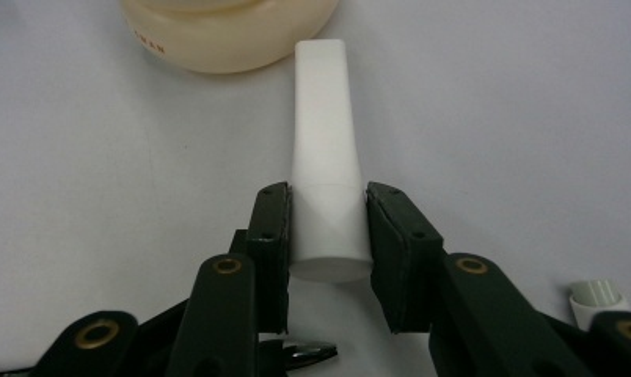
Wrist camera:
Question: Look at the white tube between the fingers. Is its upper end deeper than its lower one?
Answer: Yep

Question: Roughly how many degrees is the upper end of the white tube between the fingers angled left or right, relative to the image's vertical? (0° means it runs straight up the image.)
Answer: 3° left

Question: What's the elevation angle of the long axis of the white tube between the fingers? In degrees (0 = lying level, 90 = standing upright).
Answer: 6°

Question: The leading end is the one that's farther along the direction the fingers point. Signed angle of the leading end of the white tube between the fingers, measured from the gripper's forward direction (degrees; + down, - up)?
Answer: -43

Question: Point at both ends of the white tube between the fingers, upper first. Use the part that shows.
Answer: column 319, row 40 and column 331, row 282

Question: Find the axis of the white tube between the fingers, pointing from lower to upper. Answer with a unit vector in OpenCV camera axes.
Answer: x=-0.03, y=-0.88, z=0.48

